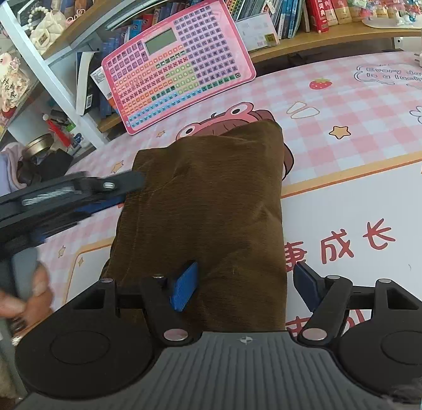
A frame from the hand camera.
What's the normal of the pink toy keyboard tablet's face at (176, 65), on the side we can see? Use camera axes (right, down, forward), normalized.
(-0.20, 0.42, -0.89)
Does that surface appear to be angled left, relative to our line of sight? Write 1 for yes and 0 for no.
1
